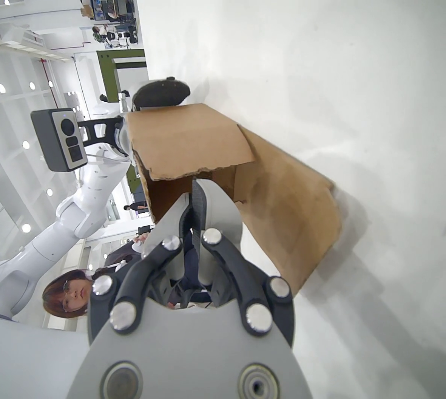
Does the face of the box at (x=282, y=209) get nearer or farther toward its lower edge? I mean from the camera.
Farther
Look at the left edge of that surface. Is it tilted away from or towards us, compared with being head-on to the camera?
Away
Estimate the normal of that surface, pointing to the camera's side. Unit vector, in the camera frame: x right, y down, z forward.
[-0.91, 0.20, -0.37]
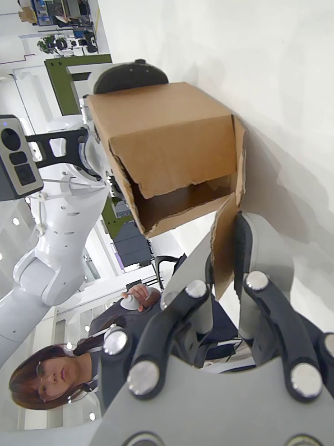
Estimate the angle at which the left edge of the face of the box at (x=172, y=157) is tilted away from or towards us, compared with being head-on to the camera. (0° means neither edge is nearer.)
Towards by 14 deg
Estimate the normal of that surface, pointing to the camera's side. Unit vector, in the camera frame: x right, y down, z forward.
[0.23, 0.45, -0.86]
